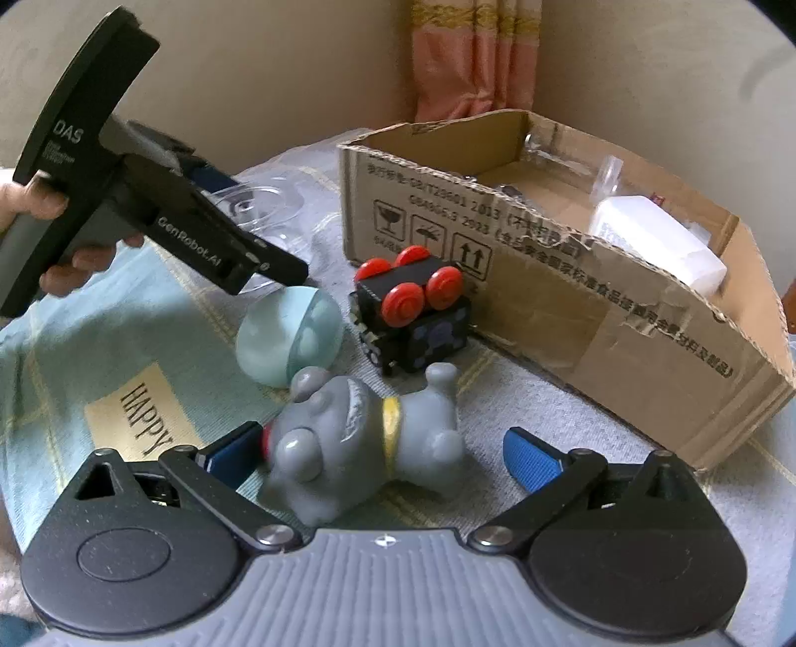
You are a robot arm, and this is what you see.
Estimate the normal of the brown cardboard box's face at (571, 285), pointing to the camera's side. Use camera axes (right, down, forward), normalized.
(-0.63, 0.52, -0.58)
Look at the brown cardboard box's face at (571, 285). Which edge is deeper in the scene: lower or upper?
Lower.
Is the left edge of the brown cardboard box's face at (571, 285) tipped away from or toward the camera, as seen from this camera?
Away.
